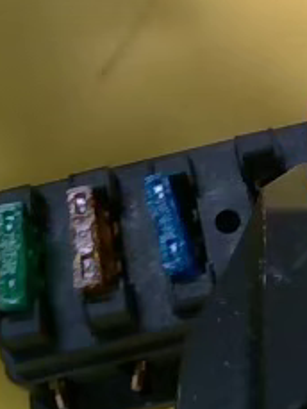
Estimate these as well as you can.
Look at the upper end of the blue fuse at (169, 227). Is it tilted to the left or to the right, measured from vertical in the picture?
left
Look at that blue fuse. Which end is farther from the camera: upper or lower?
upper
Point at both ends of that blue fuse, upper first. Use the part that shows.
(153, 173) and (185, 281)
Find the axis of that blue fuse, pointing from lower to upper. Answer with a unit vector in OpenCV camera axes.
[-0.24, -0.85, 0.48]
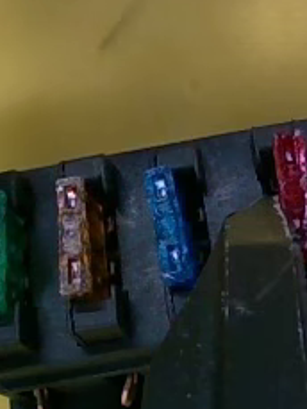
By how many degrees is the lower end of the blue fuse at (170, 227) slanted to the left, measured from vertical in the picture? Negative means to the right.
-14
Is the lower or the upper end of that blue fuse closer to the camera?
lower
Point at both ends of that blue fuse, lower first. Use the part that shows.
(185, 287) and (156, 167)
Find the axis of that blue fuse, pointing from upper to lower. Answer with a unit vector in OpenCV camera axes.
[0.21, 0.88, -0.42]
